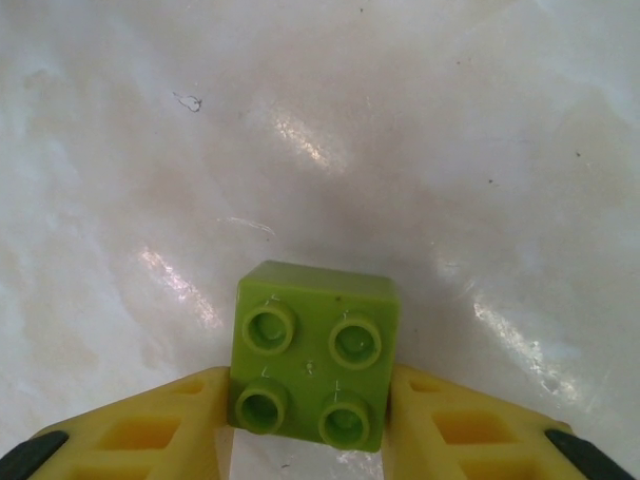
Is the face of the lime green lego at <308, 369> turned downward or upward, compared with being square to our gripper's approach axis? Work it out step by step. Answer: Normal (right, down, forward): (-0.11, 0.12, -0.99)
Fingers: (-0.04, -0.45, 0.89)
Result: up
